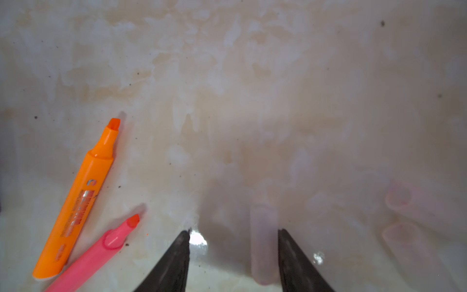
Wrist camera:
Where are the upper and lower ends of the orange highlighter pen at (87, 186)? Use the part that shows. (119, 119) and (42, 279)
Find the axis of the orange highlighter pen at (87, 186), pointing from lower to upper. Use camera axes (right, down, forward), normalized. (0.50, -0.86, -0.06)
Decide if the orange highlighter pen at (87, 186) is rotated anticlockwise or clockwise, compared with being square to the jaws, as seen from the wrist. Clockwise.
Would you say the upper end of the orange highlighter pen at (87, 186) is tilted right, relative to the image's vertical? Yes.
